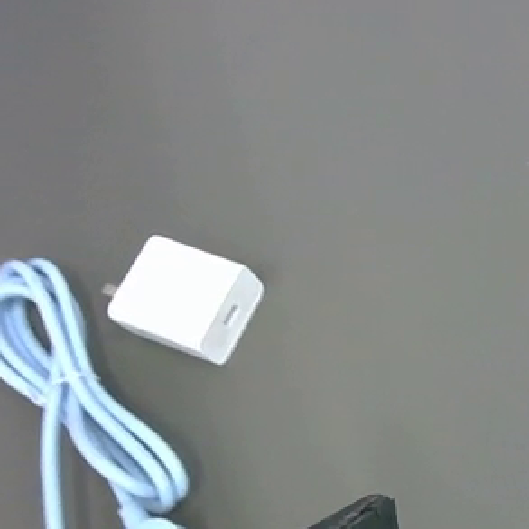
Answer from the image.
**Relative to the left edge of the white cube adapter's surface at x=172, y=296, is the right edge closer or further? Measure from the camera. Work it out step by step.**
Normal (right, down, forward): [-0.35, -0.43, -0.83]
Result: Closer.

